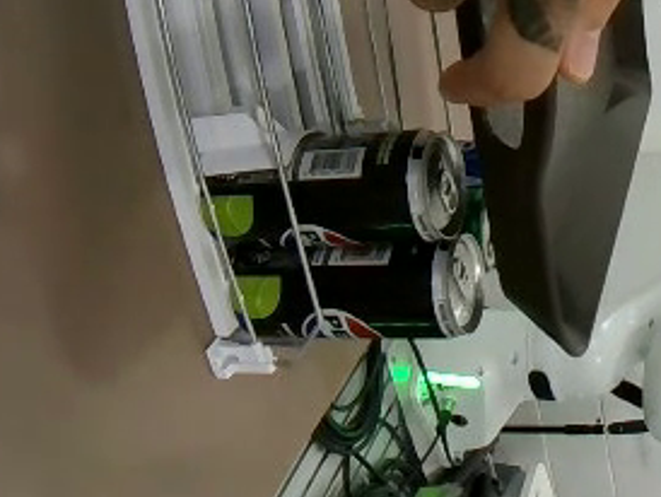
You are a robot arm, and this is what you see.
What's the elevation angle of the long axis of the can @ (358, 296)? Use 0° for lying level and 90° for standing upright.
86°

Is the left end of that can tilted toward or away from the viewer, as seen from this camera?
away

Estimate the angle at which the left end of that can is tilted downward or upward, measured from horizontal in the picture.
down by 3°

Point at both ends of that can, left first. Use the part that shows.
(234, 302) and (482, 290)

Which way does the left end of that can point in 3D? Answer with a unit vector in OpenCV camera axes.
[-0.89, 0.06, 0.45]

